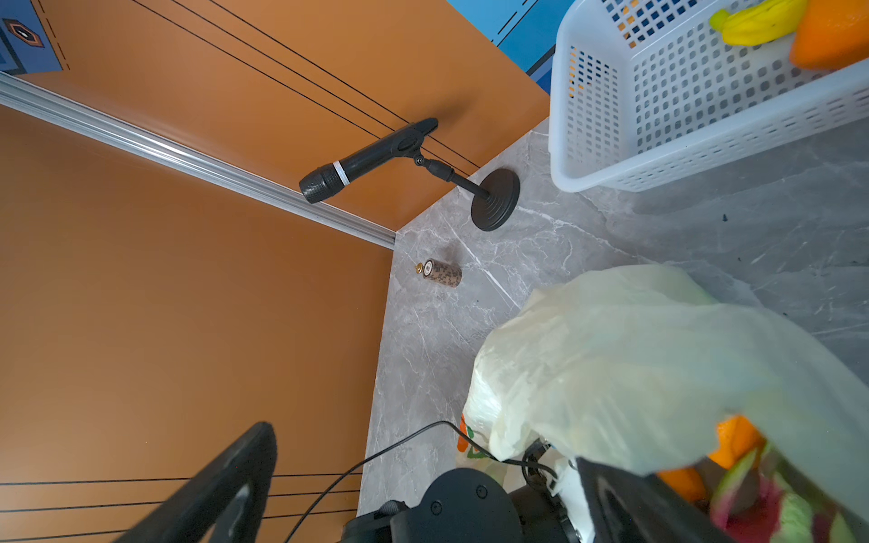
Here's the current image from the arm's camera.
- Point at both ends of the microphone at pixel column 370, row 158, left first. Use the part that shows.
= column 302, row 193 and column 438, row 123
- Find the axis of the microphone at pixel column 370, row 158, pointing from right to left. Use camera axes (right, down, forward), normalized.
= (-0.88, 0.47, -0.10)
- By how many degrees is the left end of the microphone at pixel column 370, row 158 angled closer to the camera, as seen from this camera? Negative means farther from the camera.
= 5
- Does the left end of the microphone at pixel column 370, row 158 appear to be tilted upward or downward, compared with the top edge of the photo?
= down
